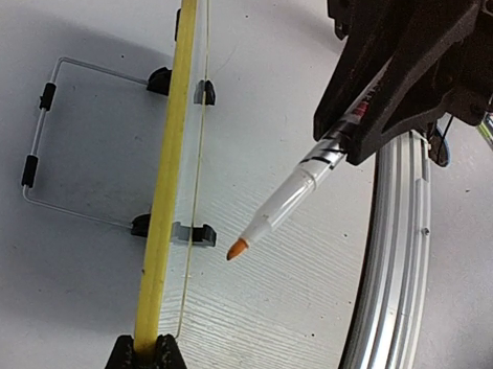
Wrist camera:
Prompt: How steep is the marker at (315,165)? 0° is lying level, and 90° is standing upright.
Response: 14 deg

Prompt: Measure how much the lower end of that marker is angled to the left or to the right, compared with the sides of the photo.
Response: left by 39 deg

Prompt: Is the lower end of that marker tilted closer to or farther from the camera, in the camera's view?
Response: closer

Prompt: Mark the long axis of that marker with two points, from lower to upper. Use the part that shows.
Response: (229,261) and (392,62)

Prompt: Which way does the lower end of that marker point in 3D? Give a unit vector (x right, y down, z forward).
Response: [-0.65, 0.67, -0.37]

